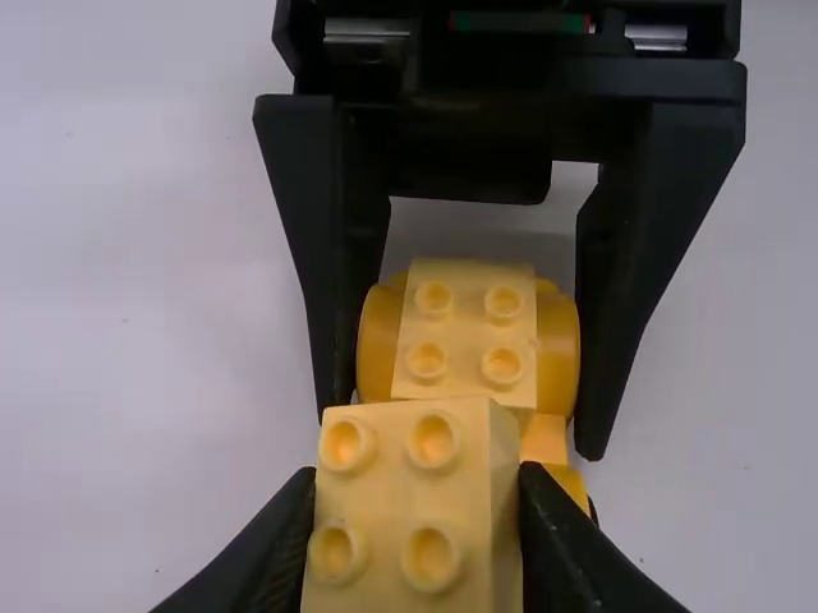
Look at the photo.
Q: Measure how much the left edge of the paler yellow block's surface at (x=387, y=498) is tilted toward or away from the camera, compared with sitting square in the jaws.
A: away by 13°
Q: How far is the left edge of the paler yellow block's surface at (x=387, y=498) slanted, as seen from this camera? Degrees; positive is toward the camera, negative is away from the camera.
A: -16
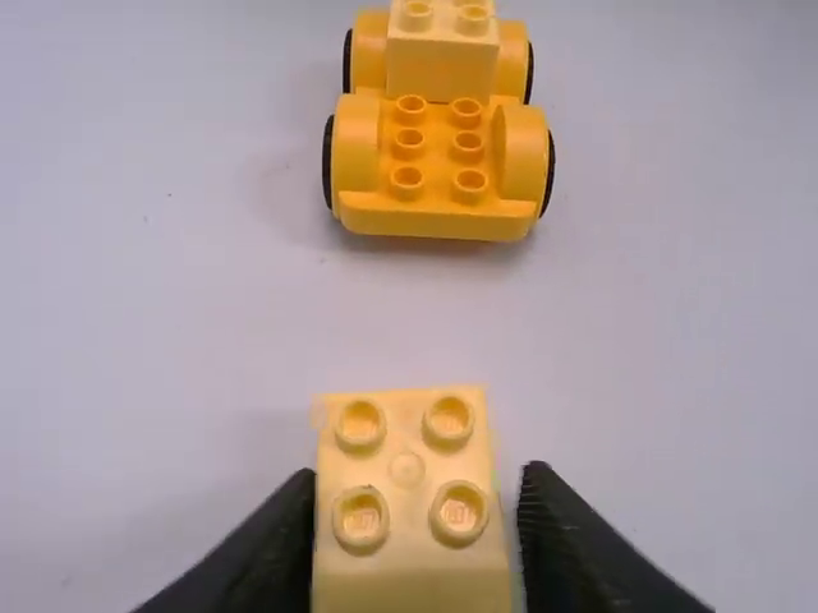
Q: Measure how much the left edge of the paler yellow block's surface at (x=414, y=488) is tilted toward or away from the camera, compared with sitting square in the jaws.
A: toward by 2°
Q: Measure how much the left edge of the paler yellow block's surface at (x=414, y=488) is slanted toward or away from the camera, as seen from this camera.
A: toward by 1°
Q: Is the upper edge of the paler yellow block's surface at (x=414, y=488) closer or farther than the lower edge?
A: farther
